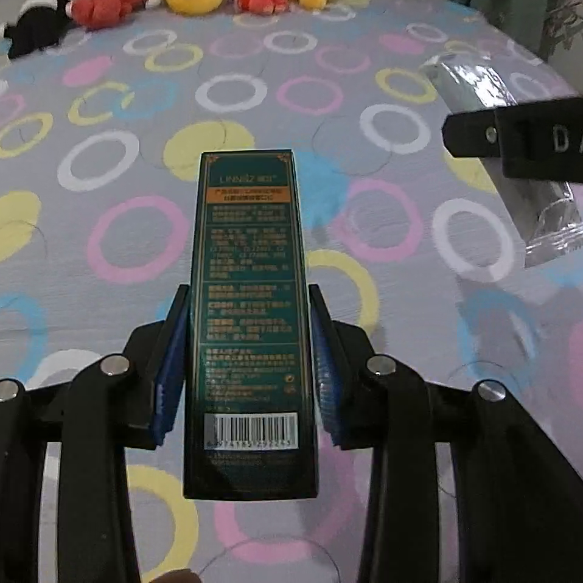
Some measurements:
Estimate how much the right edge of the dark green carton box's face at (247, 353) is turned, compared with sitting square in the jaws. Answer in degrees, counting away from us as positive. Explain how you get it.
Normal (right, down, forward): (0.09, -0.37, -0.92)
Line between the fingertips: (0.99, -0.01, 0.13)
Result: -2
